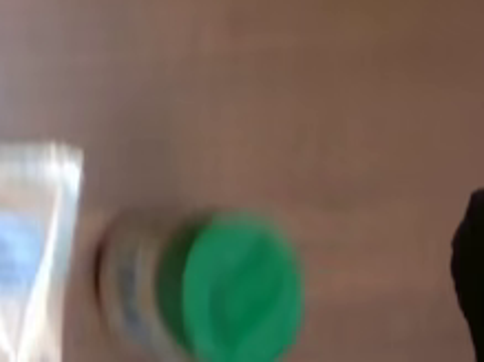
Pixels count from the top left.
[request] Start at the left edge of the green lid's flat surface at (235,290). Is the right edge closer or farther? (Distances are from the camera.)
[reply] farther
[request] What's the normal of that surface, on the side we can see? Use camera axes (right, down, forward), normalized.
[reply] [0.60, -0.05, -0.80]
